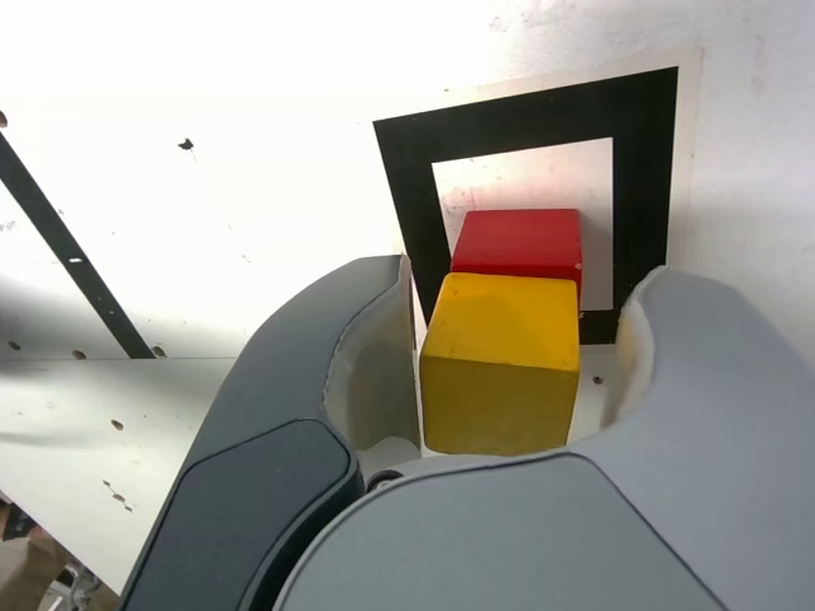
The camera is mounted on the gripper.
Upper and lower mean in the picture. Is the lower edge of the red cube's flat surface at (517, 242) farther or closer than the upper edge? closer
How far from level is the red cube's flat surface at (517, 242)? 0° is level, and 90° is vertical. 90 degrees
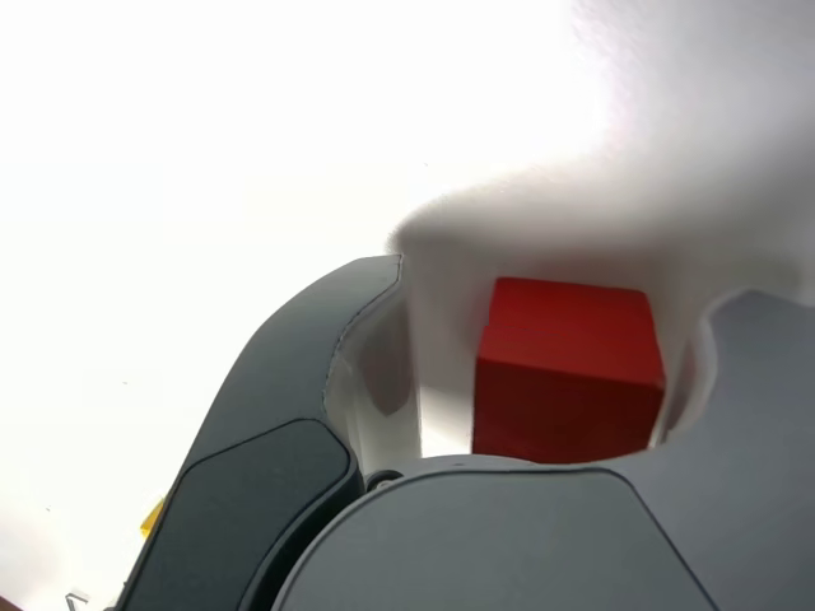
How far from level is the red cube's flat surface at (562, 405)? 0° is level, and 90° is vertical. 7 degrees
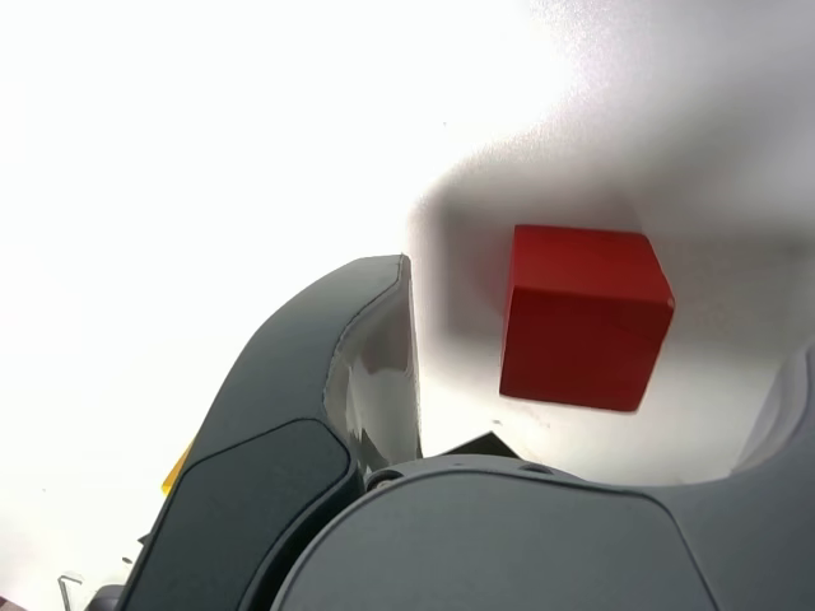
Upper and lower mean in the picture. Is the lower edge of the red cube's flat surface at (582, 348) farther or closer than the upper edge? farther
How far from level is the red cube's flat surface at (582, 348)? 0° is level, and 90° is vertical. 1 degree
